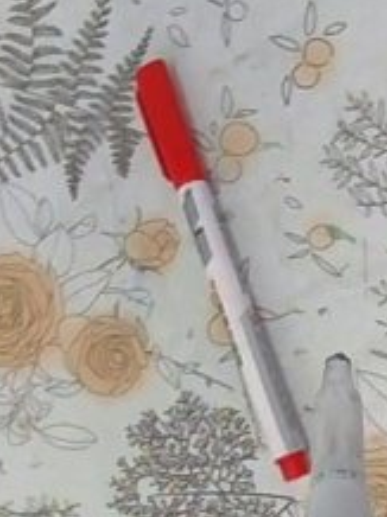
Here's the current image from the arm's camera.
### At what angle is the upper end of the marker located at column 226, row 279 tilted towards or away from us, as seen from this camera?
17° away from us.

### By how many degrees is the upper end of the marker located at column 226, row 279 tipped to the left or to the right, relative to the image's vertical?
20° to the left.

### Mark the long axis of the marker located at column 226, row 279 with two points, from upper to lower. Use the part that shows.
column 146, row 63 and column 299, row 478

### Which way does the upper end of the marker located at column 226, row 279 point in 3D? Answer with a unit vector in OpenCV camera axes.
x=-0.32, y=-0.90, z=0.30

